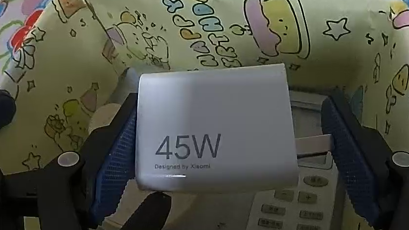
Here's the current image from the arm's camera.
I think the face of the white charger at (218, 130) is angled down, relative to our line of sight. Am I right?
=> no
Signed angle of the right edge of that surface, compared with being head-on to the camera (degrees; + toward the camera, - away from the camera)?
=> 7
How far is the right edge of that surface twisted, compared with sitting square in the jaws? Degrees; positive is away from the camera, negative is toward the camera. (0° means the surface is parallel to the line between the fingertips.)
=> -4
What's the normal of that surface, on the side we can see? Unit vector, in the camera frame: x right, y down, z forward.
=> [-0.16, -0.28, -0.95]
